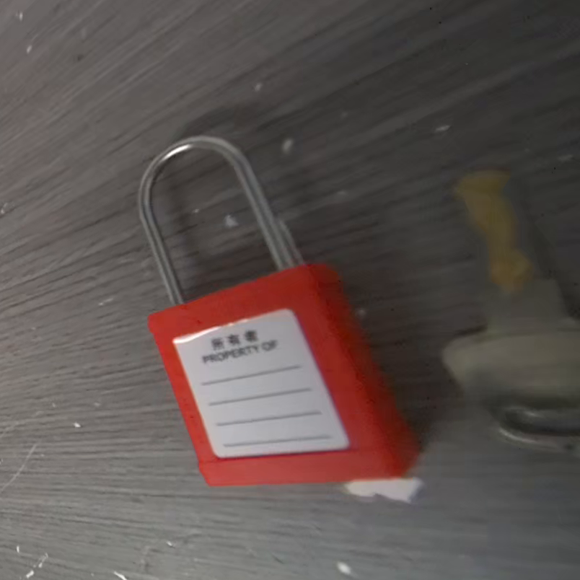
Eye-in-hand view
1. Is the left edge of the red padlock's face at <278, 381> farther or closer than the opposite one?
Farther.
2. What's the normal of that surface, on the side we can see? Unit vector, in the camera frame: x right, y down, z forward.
(-0.28, 0.03, -0.96)
